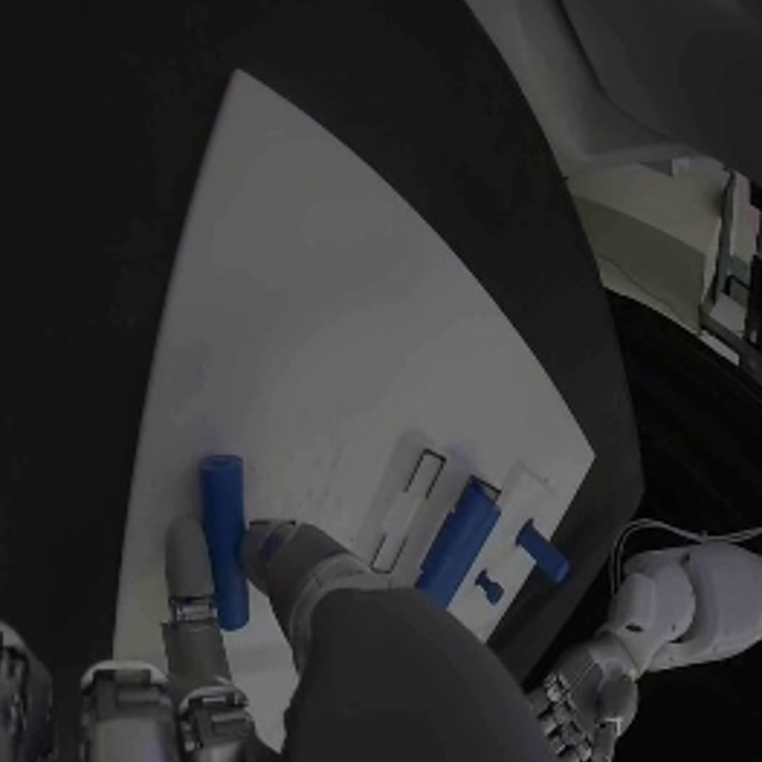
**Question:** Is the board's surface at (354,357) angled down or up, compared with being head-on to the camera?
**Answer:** Down.

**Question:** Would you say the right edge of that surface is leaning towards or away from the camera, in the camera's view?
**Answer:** Away from the camera.

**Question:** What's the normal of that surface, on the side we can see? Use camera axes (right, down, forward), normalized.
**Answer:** x=0.64, y=0.31, z=-0.70

